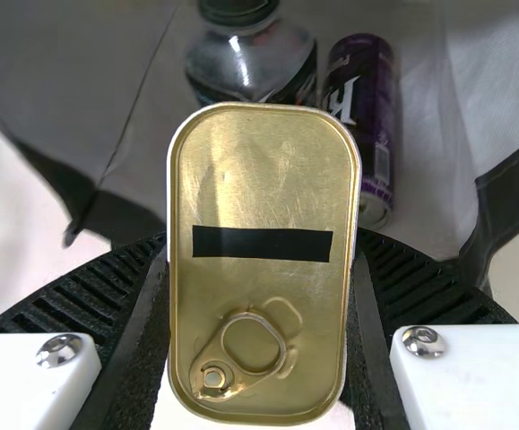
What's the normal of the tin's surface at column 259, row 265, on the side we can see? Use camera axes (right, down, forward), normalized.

(-0.06, 0.07, -1.00)

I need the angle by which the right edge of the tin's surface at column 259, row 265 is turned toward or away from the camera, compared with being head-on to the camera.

3 deg toward the camera.

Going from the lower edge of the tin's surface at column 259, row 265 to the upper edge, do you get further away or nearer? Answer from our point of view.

Nearer.

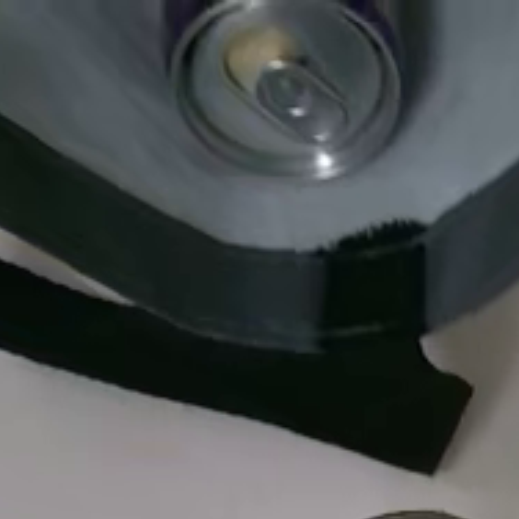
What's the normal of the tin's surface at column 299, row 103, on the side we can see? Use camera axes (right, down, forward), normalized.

(0.07, 0.64, -0.76)

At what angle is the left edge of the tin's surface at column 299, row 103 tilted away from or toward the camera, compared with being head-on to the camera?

6 deg toward the camera.

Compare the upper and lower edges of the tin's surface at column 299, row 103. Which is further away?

The lower edge.

